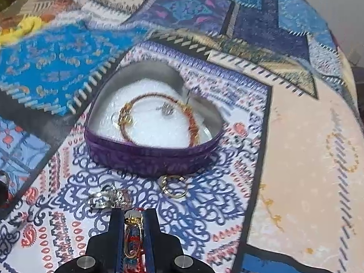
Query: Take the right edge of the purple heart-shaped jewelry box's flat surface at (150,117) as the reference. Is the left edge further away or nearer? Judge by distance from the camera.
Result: Nearer
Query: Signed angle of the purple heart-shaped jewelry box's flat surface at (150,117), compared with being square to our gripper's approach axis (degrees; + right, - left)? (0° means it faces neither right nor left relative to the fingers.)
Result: 4
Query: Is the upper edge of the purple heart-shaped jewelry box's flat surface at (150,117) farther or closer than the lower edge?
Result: Farther
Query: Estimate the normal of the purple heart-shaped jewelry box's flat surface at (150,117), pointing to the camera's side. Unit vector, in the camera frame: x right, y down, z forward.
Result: (0.24, -0.58, -0.78)
